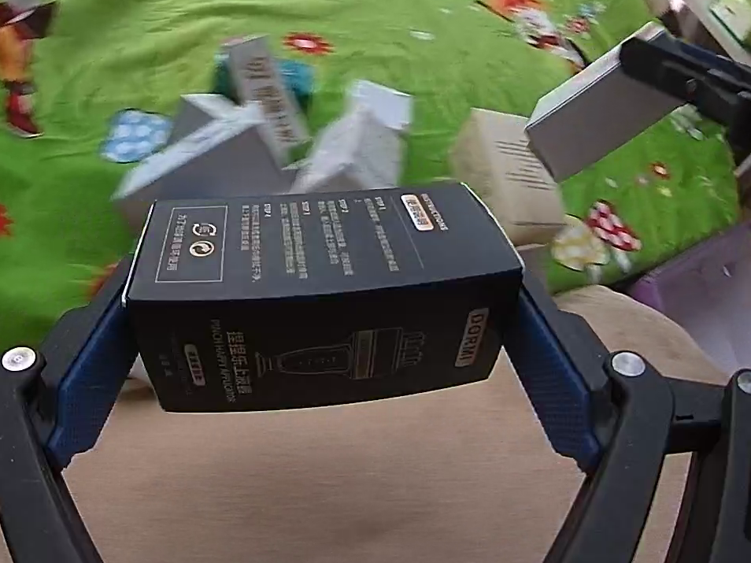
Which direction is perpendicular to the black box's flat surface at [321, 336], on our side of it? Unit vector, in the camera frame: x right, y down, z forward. (0.21, 0.63, -0.75)
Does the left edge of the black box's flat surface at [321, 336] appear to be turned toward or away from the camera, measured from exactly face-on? toward
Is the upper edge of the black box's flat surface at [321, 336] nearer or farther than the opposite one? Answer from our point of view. nearer
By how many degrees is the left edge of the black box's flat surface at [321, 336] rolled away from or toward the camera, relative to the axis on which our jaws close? toward by 6°
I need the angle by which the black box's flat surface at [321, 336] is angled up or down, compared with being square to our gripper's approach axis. down by 6°
